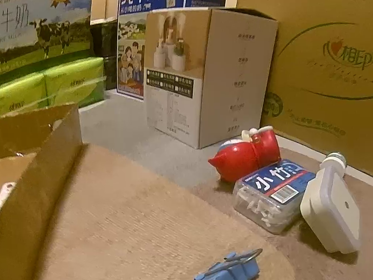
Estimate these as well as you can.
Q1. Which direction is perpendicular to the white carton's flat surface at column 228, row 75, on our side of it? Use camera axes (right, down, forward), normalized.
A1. (0.63, 0.32, -0.70)

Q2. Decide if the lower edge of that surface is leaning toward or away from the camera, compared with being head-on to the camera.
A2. away from the camera

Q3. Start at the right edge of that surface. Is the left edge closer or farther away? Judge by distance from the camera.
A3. closer

